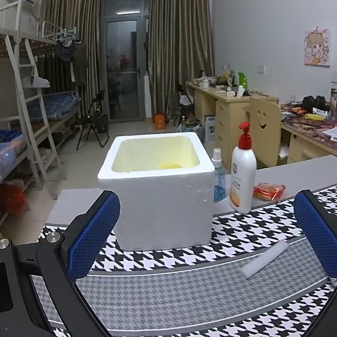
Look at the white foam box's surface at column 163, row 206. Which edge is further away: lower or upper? the lower edge
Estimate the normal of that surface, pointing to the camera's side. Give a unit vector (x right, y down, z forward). x=0.06, y=0.47, z=-0.88
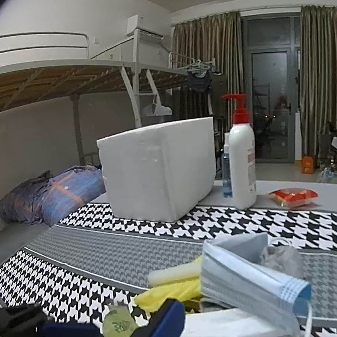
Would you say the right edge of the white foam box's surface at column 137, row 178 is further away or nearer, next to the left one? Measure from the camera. nearer
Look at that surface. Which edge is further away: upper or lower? the lower edge
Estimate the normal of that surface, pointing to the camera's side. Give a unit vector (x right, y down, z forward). x=-0.58, y=0.26, z=-0.77
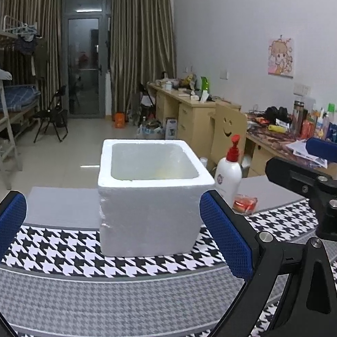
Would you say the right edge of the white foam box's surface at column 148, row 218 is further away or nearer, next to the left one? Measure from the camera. further away
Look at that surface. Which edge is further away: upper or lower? the lower edge
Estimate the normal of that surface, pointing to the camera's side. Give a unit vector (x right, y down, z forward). x=0.22, y=0.48, z=-0.85
